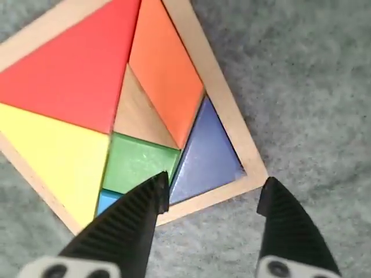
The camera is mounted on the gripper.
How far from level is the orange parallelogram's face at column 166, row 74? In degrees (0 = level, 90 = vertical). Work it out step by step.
Normal (right, down, forward): x=-0.05, y=0.44, z=-0.89
Up: x=-0.09, y=0.44, z=-0.89
Result: 3°

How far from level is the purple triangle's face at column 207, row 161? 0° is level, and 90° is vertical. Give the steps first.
Normal (right, down, forward): x=-0.11, y=0.45, z=-0.89
Up: x=-0.09, y=0.44, z=-0.89
Result: 1°

